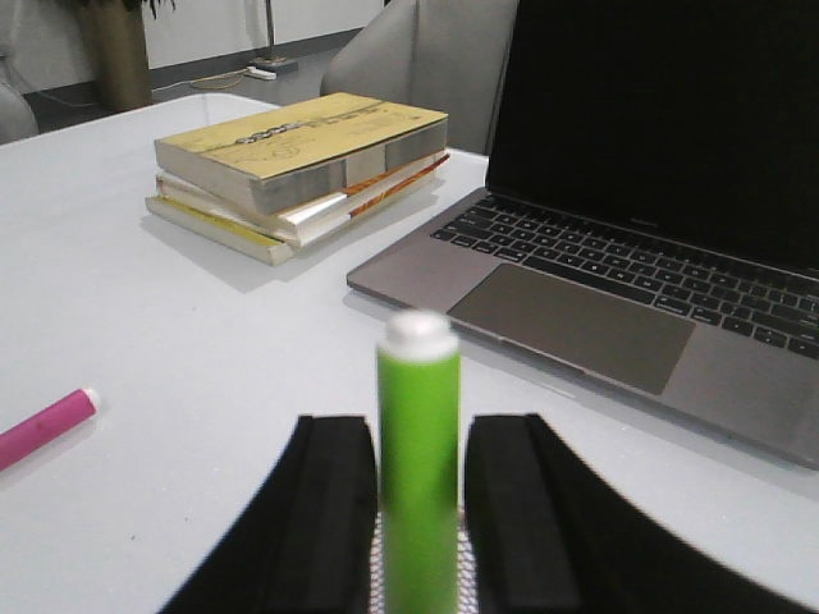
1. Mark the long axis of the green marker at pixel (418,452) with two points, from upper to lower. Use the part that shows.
(414,311) and (422,613)
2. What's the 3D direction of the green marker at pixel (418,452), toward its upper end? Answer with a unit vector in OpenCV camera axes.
[-0.03, -0.95, -0.30]
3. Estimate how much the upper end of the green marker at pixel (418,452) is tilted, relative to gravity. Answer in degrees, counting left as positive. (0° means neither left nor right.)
2
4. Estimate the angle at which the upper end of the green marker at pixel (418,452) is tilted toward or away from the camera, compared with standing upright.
17 deg away.
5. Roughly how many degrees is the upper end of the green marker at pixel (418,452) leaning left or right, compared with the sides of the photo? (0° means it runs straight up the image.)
1 deg left.
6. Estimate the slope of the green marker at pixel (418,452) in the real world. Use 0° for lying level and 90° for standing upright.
73 deg.
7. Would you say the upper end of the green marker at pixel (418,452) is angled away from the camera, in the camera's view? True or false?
False.
